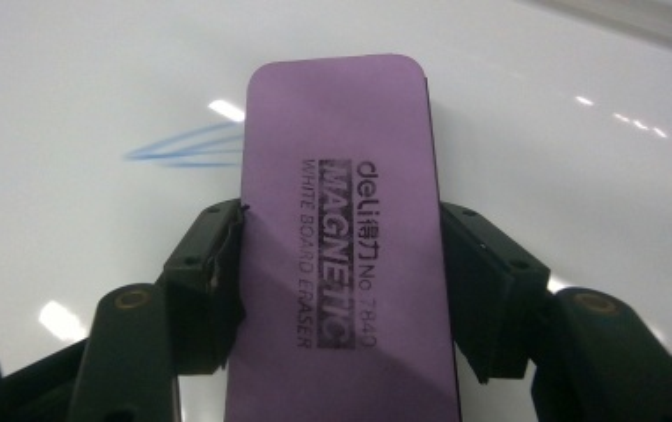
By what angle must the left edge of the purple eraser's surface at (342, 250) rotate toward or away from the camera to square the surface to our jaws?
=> turn it 7 degrees toward the camera
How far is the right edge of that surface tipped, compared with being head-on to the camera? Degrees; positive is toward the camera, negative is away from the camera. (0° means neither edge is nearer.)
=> 0
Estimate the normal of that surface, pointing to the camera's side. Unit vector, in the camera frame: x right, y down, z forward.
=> [-0.02, -0.23, -0.97]
